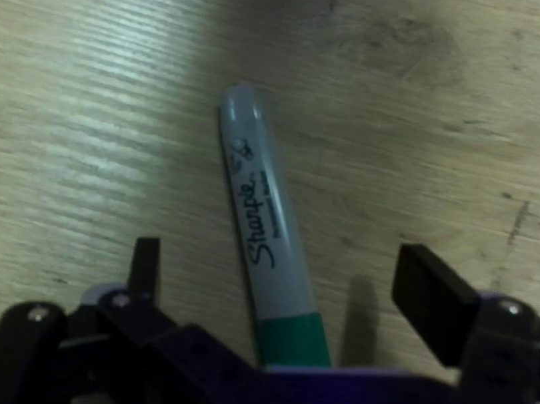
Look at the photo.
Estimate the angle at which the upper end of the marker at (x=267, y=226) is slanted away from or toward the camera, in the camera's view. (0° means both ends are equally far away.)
13 degrees away from the camera.
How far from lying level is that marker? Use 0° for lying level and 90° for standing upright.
2 degrees.
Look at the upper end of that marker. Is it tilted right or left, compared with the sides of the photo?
Left.
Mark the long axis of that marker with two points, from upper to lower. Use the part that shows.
(x=233, y=86) and (x=302, y=370)
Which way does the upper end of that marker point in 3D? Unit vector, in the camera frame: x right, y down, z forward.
[-0.23, -0.94, 0.25]
